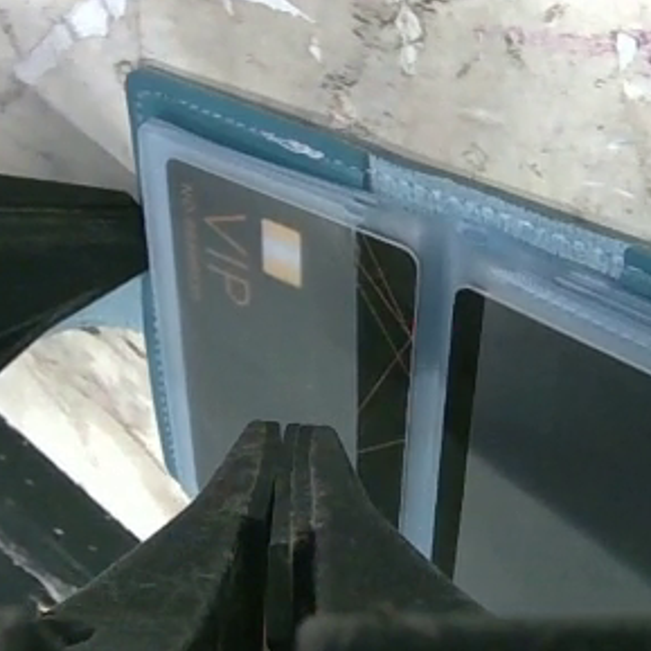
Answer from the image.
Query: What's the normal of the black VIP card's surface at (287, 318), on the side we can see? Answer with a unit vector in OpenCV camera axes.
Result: [-0.64, 0.40, -0.66]
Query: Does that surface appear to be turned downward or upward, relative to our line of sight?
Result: Downward.
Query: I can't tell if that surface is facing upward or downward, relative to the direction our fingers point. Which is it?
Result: Upward.
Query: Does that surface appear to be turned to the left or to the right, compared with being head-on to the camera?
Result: To the left.
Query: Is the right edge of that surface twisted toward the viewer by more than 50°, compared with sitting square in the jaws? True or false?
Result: False.
